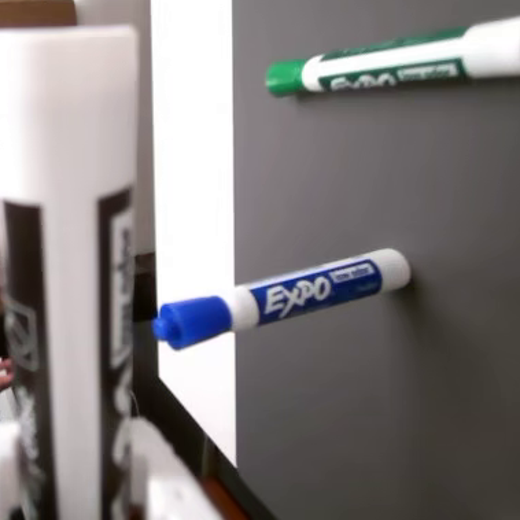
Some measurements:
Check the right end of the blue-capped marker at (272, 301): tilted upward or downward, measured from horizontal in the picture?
upward

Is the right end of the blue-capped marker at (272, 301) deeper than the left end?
yes

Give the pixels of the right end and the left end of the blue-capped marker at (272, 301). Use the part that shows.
(408, 264) and (154, 333)

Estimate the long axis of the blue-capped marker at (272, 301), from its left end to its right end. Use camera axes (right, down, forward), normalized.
[0.77, -0.21, 0.60]

